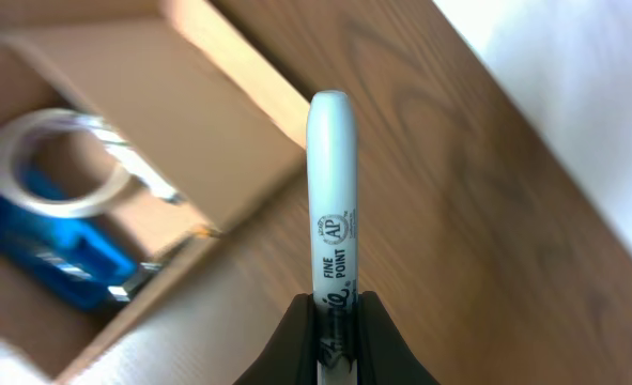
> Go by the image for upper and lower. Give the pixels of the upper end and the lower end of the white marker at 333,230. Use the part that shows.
328,91 and 338,383
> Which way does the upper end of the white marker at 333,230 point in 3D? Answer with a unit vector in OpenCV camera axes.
(-0.04, -0.98, -0.19)
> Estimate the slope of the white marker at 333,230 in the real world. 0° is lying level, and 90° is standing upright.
14 deg
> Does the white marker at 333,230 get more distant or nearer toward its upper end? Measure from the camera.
nearer
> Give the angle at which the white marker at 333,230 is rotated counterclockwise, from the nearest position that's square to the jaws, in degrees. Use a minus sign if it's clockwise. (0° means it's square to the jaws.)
2
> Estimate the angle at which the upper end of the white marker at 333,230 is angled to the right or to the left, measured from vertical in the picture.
2 deg left
